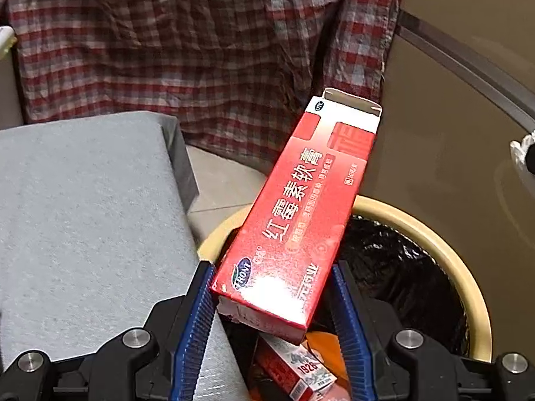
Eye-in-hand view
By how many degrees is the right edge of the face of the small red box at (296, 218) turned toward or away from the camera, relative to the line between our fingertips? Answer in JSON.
{"direction": "none", "degrees": 0}
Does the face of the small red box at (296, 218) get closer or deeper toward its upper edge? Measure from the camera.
Deeper
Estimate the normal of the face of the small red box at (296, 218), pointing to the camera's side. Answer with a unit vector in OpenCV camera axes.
(0.00, -0.59, -0.81)
